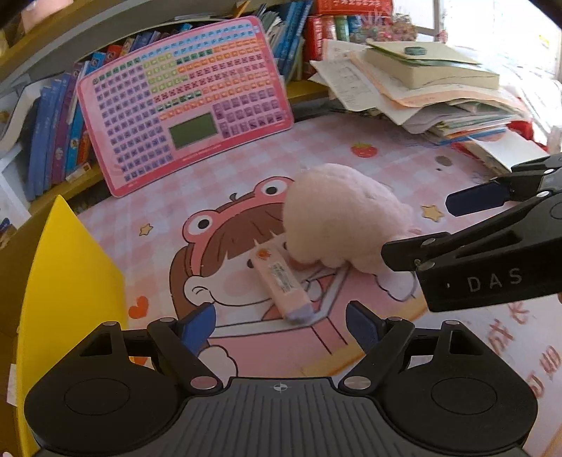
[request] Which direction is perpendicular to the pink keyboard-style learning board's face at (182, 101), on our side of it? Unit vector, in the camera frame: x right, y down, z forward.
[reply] x=0.32, y=0.29, z=-0.90
